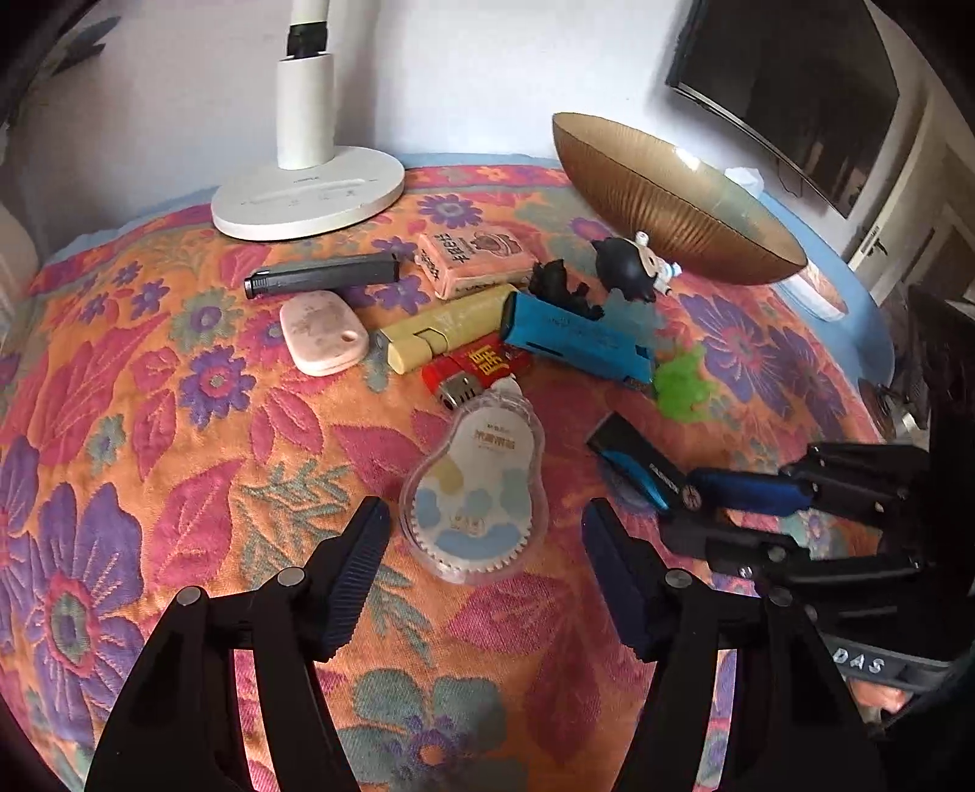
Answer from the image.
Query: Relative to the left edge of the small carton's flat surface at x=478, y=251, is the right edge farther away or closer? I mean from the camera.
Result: Farther away
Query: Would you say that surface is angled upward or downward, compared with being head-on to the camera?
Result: Upward
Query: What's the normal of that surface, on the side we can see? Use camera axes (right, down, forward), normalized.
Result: x=0.20, y=-0.57, z=-0.80
